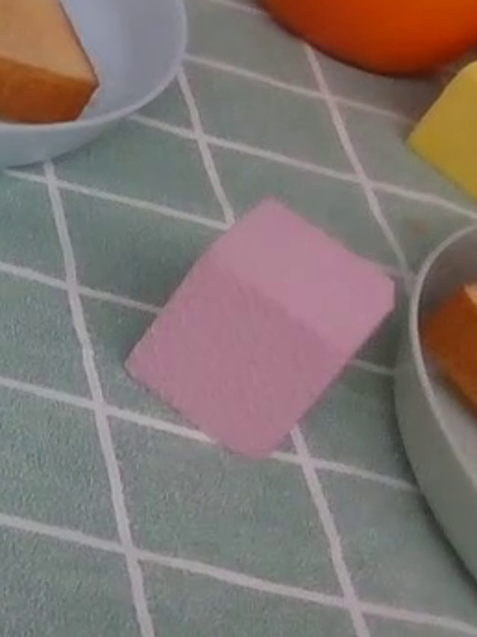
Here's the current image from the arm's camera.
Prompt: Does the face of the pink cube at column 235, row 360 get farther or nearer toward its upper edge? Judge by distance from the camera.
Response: nearer

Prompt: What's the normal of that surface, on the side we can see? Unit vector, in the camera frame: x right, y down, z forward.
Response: (-0.35, 0.34, -0.87)

